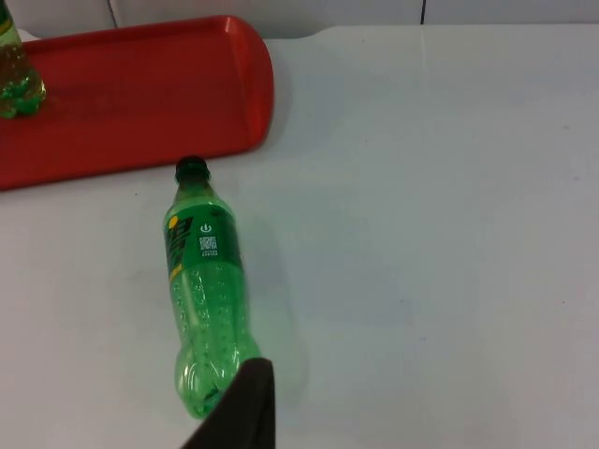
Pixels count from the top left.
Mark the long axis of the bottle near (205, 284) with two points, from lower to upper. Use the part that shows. (217, 415) and (192, 156)
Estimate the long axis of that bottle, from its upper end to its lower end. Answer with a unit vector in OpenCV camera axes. [0.18, 0.78, -0.61]
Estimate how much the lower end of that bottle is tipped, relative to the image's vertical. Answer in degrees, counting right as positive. 5
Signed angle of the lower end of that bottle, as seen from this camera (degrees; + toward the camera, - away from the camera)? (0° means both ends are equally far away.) 35
